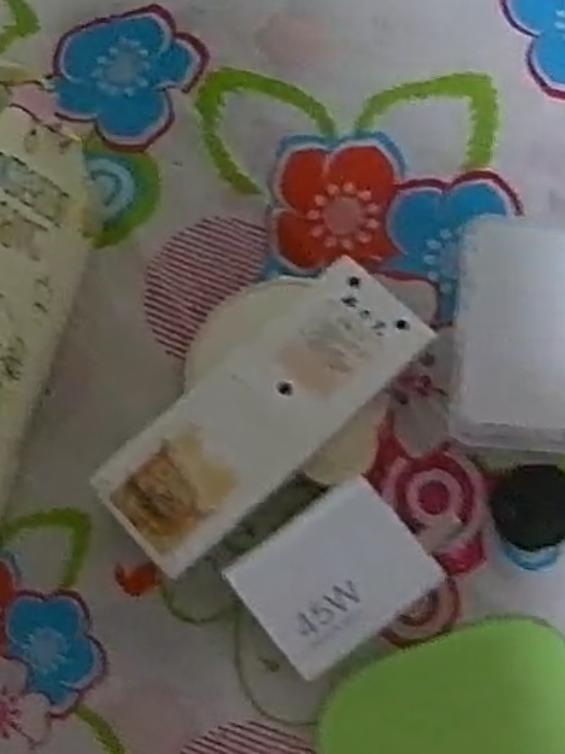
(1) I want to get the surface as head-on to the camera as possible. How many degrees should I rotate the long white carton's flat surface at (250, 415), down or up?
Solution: Turn it down by 17°
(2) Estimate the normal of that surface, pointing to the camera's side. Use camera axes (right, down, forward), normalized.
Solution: (-0.04, -0.33, -0.94)
